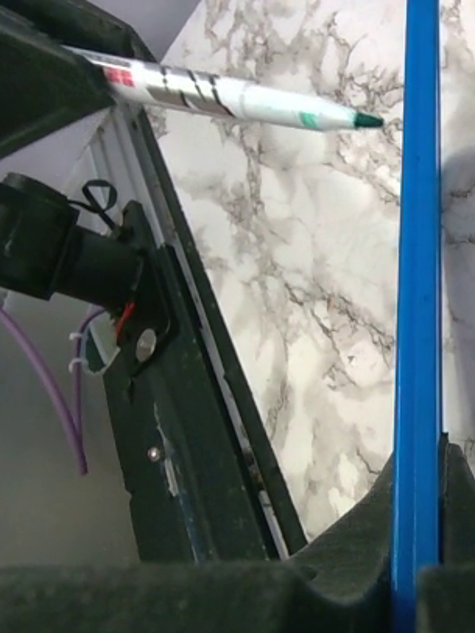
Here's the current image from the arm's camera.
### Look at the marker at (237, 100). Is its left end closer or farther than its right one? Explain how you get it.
Ends: left (66, 67); right (381, 127)
Axis, right to left (right, down, forward): x=-0.82, y=-0.23, z=0.53
Result: farther

